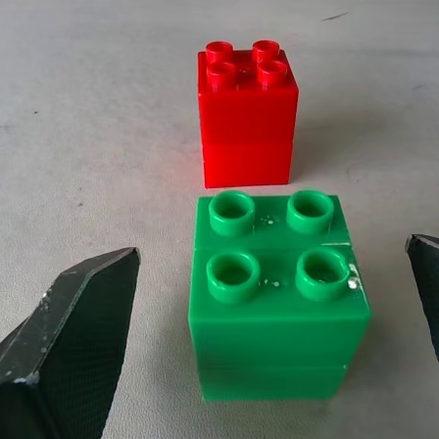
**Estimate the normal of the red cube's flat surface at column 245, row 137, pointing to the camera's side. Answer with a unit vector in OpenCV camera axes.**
x=0.04, y=0.71, z=-0.71

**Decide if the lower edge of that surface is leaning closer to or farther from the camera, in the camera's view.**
farther

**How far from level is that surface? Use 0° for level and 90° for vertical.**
89 degrees

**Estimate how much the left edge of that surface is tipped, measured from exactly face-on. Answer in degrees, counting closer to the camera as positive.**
6

